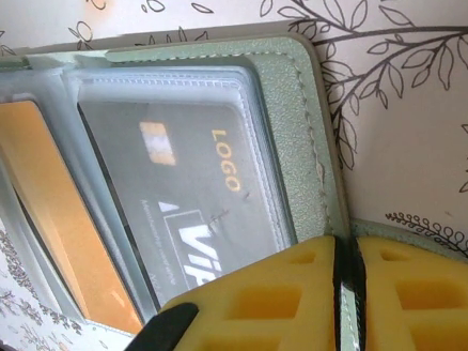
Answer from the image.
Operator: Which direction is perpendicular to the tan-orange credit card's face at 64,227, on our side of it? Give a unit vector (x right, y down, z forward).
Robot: (-0.59, 0.51, -0.63)
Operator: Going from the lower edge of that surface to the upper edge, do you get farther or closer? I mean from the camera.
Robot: Closer.
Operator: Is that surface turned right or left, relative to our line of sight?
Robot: Left.
